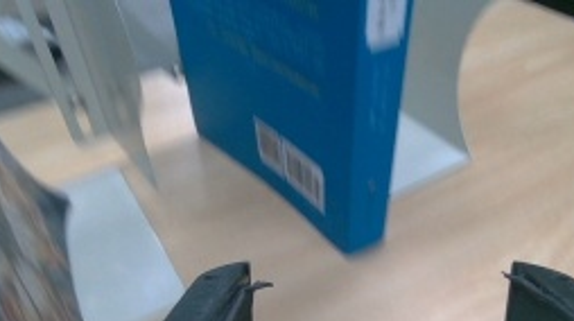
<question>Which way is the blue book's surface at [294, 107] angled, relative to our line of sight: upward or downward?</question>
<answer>downward</answer>
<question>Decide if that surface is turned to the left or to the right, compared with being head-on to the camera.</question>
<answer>to the left</answer>
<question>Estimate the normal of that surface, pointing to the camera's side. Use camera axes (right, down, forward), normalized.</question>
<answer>(-0.81, 0.37, -0.46)</answer>
